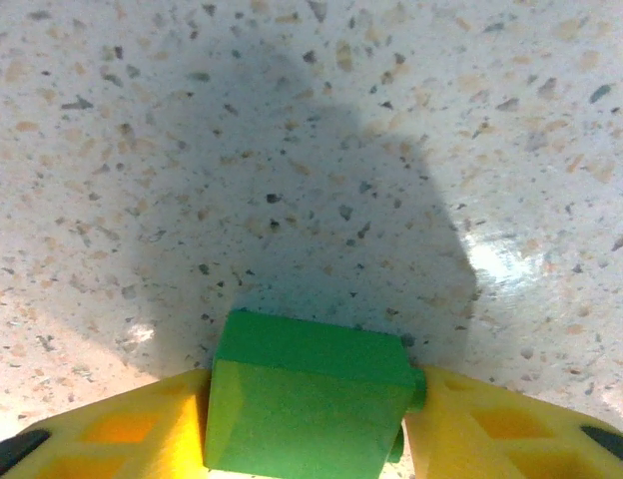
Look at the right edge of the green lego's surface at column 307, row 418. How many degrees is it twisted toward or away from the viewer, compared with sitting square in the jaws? 1 degree away from the viewer
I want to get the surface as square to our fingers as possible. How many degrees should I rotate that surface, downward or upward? turn it 3 degrees downward
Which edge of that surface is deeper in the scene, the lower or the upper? the lower edge
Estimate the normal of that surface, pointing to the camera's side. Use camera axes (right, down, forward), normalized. [0.03, 0.38, -0.92]
